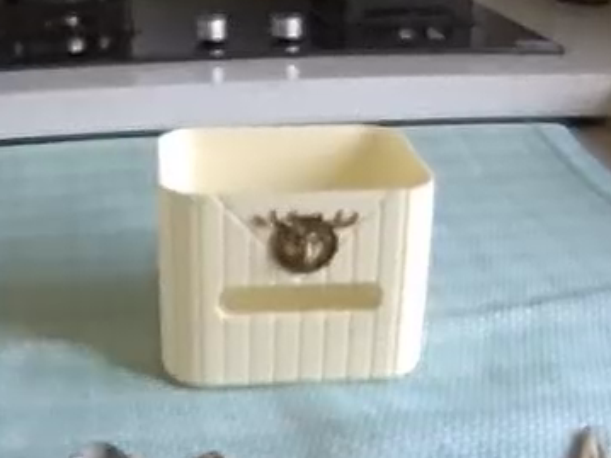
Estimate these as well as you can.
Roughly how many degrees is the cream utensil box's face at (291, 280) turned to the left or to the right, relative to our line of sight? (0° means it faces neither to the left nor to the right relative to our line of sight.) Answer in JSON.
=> {"direction": "right", "degrees": 8}
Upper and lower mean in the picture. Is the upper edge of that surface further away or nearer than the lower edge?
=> Nearer.
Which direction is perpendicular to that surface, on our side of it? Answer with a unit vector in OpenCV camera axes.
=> (0.14, 0.39, -0.91)
